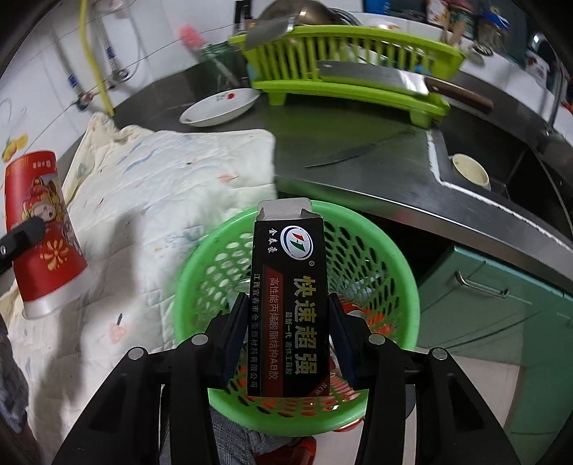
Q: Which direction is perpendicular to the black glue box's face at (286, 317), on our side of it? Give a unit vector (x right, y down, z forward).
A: [-0.05, -0.55, -0.83]
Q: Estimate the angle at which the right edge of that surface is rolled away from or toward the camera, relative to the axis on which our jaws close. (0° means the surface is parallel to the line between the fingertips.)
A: 3 deg toward
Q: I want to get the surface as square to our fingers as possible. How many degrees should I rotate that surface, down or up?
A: turn it 45 deg down
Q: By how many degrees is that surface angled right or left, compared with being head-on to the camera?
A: 3 deg left
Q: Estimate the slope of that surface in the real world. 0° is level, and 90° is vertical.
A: 4 deg
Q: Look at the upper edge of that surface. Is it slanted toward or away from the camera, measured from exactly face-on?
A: away
